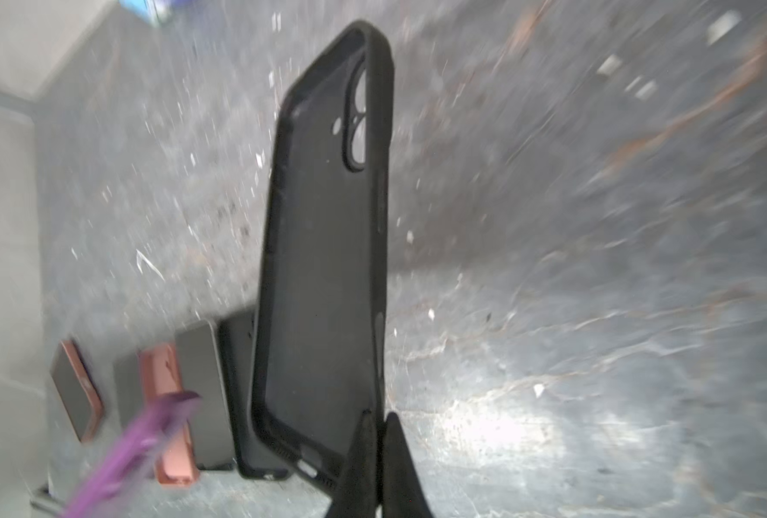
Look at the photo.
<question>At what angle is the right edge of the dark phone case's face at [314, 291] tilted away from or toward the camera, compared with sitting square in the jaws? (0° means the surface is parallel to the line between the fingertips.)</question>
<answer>Toward by 42°</answer>
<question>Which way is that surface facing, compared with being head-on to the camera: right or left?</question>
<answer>Left</answer>
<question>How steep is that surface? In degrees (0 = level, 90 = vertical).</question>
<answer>16°</answer>
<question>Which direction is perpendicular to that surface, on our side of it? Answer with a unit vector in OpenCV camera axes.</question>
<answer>[-0.65, -0.10, -0.76]</answer>
